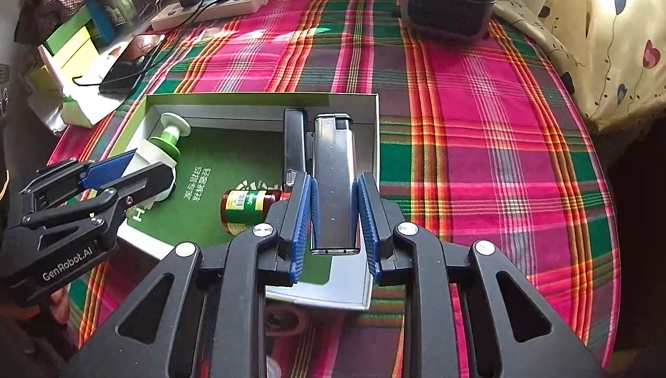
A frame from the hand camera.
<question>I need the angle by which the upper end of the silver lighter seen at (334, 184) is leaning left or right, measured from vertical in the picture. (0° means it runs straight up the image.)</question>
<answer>2° left</answer>
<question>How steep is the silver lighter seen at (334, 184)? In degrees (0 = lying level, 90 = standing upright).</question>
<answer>1°</answer>
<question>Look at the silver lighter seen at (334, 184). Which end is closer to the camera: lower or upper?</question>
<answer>Lower</answer>
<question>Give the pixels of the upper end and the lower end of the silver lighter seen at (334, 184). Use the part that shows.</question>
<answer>(332, 113) and (336, 255)</answer>
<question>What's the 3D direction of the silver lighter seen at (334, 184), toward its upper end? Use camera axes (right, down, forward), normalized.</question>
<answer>[-0.02, -0.90, 0.44]</answer>
